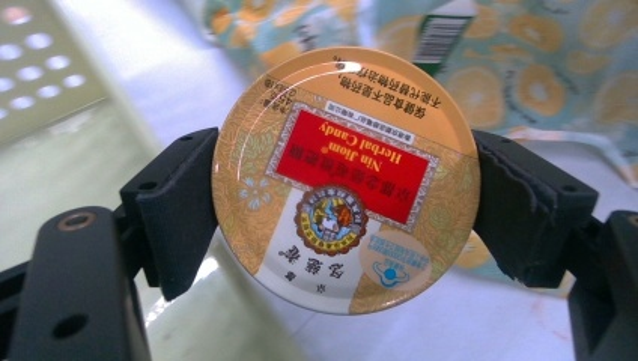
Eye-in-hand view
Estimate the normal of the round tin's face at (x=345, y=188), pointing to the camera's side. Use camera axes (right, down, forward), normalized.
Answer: [0.00, -0.06, -1.00]
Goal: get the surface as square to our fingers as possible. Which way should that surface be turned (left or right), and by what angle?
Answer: 0 degrees
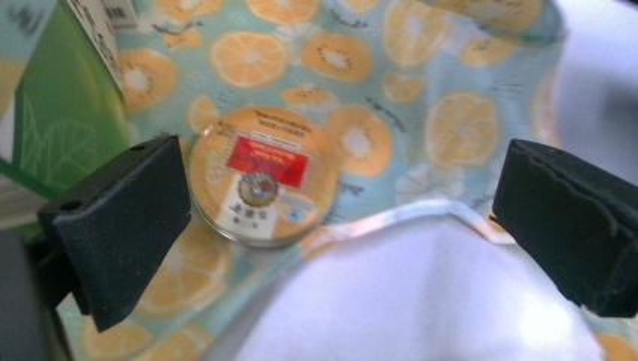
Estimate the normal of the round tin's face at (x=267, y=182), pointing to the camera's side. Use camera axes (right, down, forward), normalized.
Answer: [0.18, -0.38, -0.91]
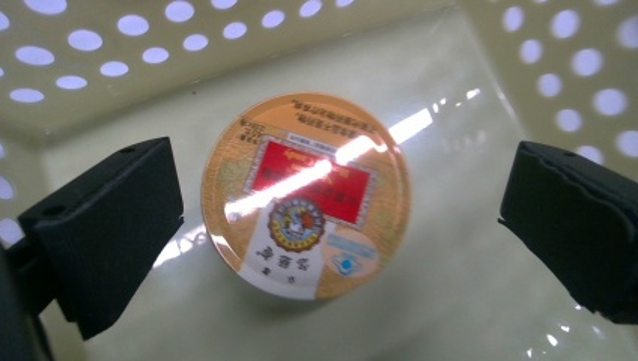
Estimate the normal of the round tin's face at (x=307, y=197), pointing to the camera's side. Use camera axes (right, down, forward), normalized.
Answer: [0.04, -0.19, -0.98]
